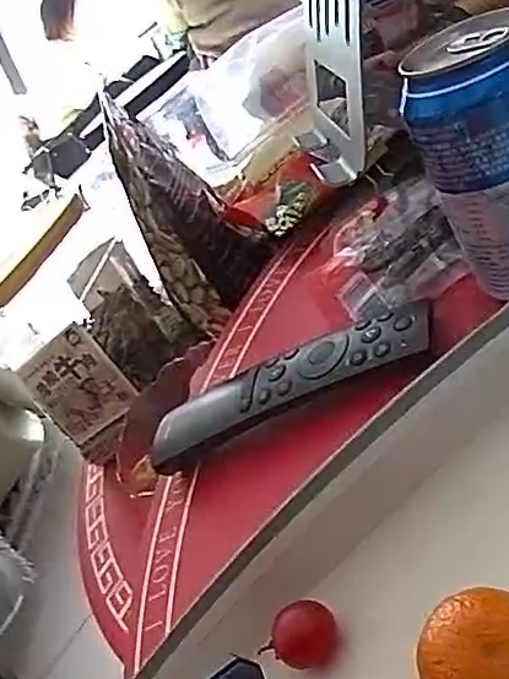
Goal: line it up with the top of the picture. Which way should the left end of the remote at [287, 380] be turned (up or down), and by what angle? turn it 26 degrees up
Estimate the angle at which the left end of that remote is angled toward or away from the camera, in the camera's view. 27 degrees away from the camera
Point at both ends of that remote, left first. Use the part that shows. [148, 455] and [433, 315]
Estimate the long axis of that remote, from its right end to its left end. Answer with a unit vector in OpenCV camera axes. (-0.82, 0.36, 0.45)
